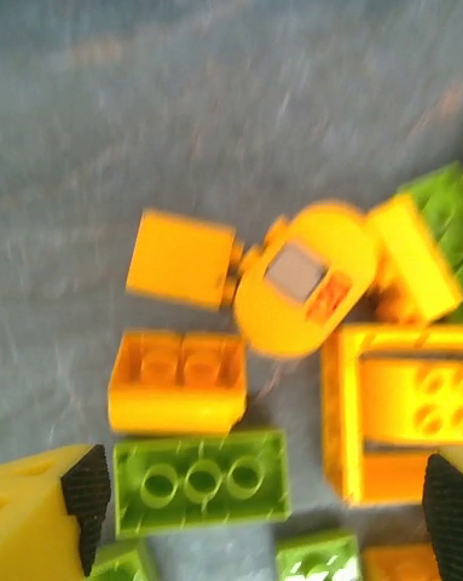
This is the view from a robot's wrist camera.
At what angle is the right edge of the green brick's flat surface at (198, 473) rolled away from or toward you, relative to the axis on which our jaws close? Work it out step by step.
Normal (right, down, forward): (0.05, -0.16, -0.99)
Line between the fingertips: (1.00, -0.02, -0.09)
Result: Away by 8°.
